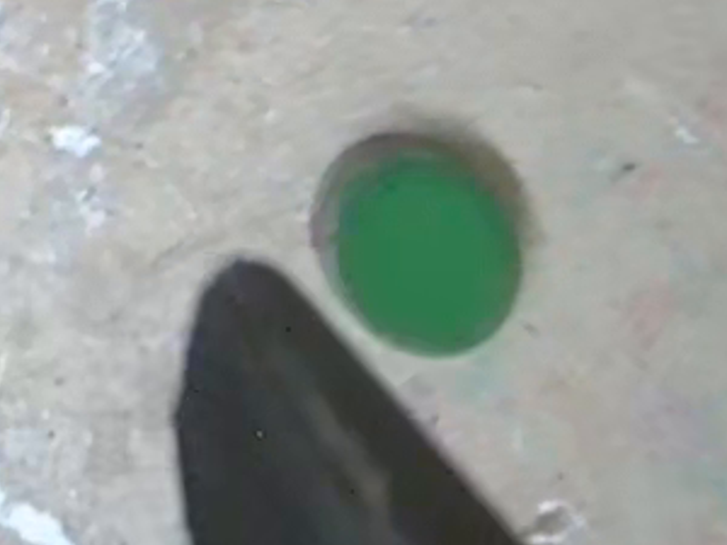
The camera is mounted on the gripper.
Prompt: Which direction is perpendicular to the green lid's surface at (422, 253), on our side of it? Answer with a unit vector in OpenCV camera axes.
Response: [0.21, 0.23, -0.95]

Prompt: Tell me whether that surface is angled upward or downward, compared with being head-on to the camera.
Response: Down.

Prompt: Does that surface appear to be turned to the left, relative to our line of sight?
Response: No.

